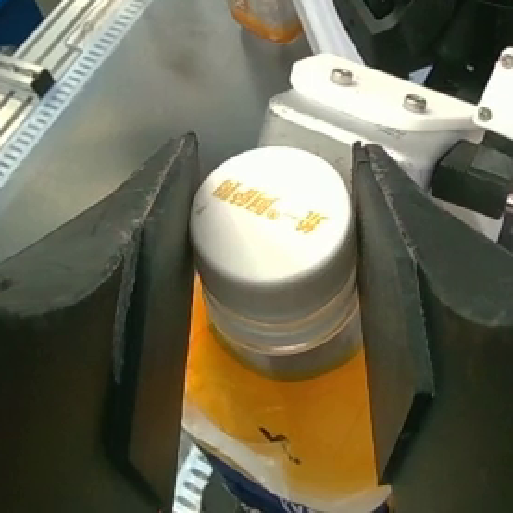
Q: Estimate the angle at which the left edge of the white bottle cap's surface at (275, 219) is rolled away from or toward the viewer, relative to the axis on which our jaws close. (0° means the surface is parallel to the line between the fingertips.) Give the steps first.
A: Normal (right, down, forward): [-0.11, -0.48, -0.87]
Line between the fingertips: [1.00, 0.01, -0.05]
Result: Away by 4 deg
